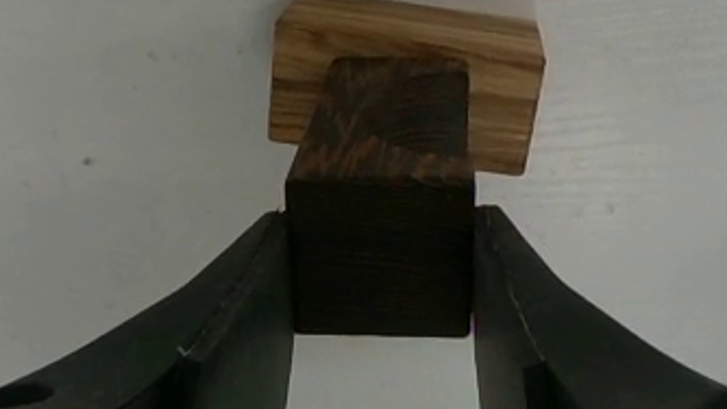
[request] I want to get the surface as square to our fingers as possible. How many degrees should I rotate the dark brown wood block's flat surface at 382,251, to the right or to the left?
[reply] Turn it to the left by 2 deg
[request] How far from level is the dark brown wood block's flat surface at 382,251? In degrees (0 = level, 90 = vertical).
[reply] 6 deg
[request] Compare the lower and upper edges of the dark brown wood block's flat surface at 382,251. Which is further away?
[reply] The lower edge
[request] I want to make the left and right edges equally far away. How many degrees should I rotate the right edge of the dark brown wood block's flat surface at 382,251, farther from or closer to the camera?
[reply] Turn it farther from the camera by 1 deg
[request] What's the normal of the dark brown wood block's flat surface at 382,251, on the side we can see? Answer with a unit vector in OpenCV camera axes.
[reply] x=-0.03, y=0.42, z=-0.91
